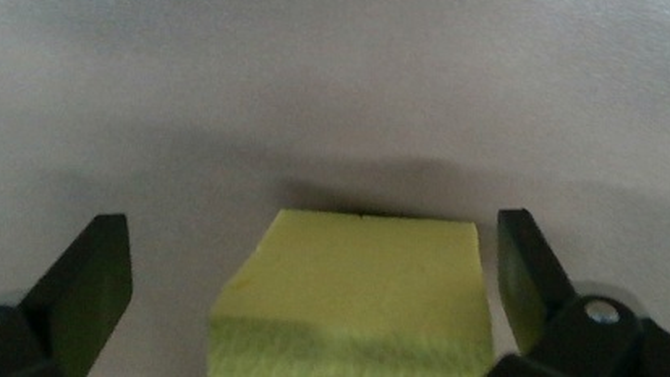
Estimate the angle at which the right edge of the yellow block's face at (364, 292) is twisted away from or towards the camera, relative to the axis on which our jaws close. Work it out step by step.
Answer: Normal (right, down, forward): x=0.03, y=-0.94, z=-0.34
Line between the fingertips: x=1.00, y=-0.01, z=-0.03
Result: Away from the camera by 3 degrees.
